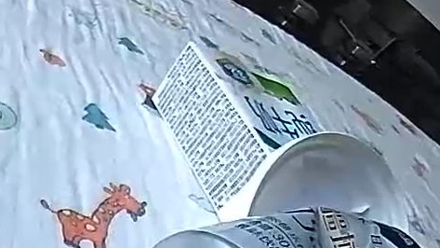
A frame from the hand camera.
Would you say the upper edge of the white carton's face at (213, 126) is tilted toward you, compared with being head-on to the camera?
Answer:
No.
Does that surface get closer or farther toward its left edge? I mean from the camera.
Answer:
Farther.
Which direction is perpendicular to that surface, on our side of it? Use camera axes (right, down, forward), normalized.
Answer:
x=-0.74, y=-0.15, z=-0.66
